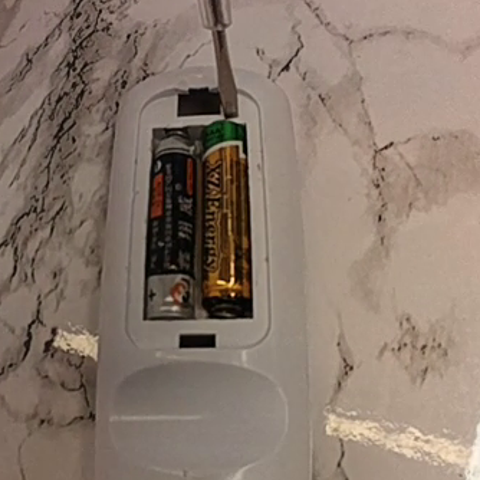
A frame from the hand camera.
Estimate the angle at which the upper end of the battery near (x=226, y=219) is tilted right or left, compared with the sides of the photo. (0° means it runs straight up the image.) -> Left by 1°
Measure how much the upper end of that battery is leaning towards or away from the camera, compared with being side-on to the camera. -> Away by 26°
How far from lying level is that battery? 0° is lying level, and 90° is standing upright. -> 1°
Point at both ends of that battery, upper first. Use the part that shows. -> (x=224, y=121) and (x=226, y=318)
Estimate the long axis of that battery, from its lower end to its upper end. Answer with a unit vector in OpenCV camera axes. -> x=-0.02, y=-0.92, z=0.39
